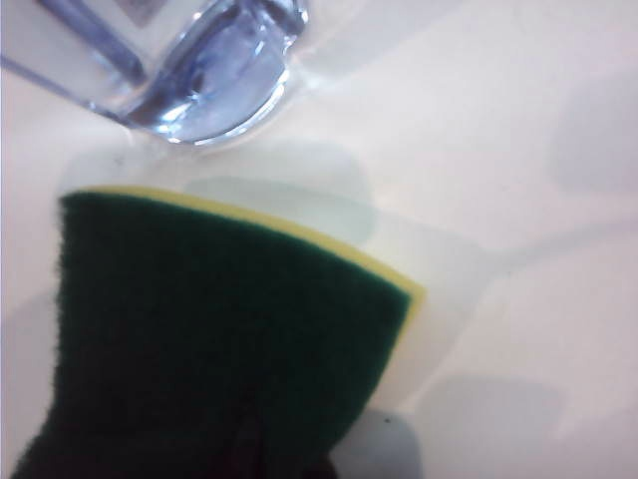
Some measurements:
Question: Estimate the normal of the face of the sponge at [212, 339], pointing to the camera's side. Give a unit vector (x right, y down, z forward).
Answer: (-0.24, -0.13, -0.96)

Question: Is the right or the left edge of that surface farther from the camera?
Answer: Left

